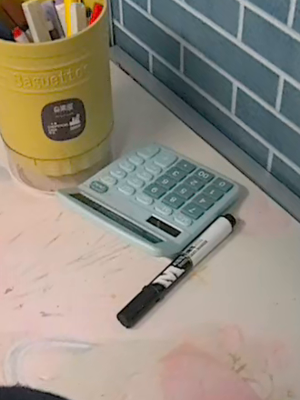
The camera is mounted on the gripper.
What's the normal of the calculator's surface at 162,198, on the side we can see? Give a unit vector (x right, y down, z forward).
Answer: [0.00, -0.76, -0.65]
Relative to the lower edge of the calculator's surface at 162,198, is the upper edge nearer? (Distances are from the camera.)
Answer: No
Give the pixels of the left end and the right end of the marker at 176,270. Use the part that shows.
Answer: 120,323 and 233,216
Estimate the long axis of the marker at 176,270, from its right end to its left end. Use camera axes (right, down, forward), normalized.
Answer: [-0.69, 0.55, -0.47]
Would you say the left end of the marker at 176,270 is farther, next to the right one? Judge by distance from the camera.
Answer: No
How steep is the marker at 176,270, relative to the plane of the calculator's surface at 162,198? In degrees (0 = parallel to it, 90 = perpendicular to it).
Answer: 7°
